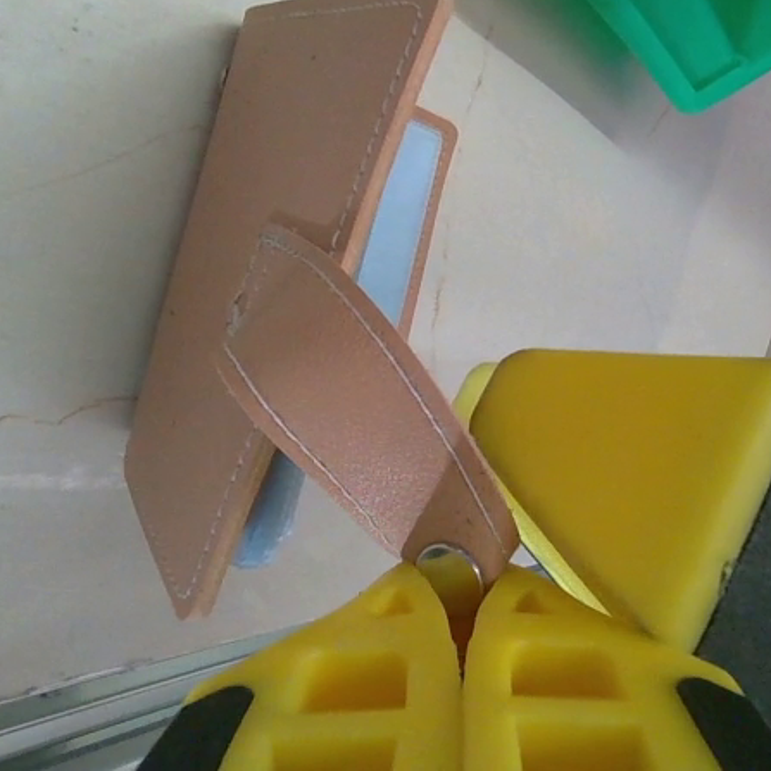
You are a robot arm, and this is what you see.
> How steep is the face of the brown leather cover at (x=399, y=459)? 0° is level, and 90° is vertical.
56°
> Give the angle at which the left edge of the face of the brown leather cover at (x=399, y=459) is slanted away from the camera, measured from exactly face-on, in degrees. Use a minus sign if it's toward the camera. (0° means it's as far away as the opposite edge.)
9
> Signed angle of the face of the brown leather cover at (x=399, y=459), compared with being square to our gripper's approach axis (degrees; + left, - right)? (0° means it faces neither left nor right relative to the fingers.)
4
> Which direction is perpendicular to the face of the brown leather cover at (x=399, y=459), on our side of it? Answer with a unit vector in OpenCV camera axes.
x=-0.17, y=0.06, z=-0.98
